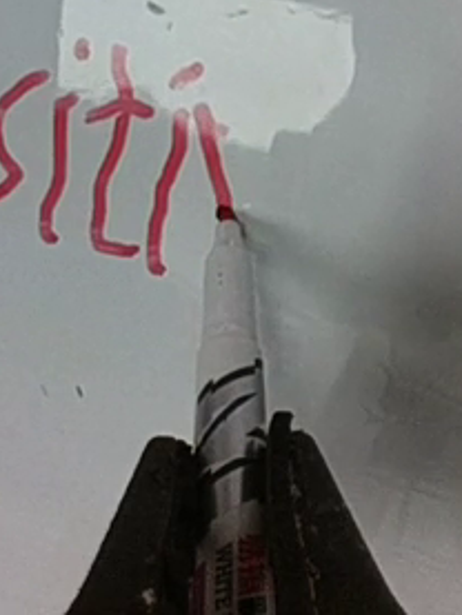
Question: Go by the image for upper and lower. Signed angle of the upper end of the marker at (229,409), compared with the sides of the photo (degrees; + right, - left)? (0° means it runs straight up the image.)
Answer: -1

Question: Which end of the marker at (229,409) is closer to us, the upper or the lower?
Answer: Lower.

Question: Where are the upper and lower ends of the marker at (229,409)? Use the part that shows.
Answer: (226,205) and (233,614)

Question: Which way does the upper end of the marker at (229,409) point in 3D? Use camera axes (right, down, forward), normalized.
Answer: x=-0.01, y=-0.58, z=0.82

